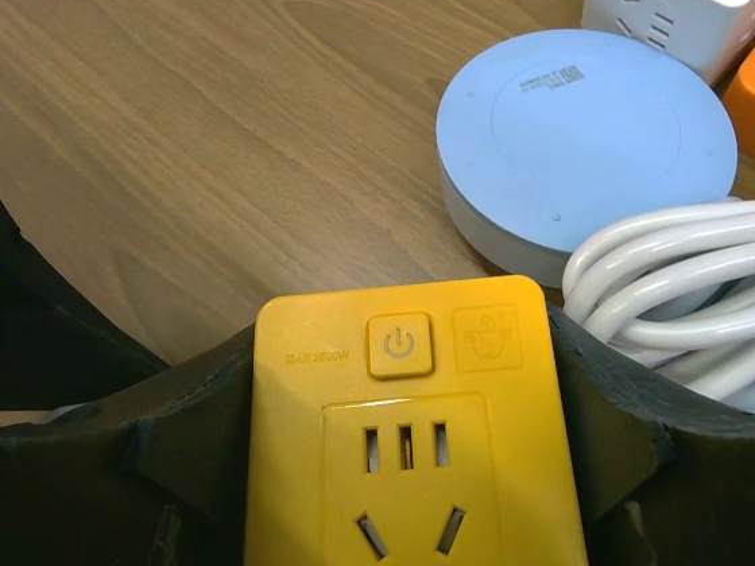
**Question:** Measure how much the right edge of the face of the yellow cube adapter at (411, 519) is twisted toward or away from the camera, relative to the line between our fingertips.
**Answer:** 4 degrees toward the camera

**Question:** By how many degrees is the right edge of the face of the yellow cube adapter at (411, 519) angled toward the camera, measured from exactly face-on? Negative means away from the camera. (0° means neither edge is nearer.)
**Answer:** 7

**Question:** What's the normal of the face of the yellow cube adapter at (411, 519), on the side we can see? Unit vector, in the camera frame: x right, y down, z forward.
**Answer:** [-0.17, -0.39, -0.91]

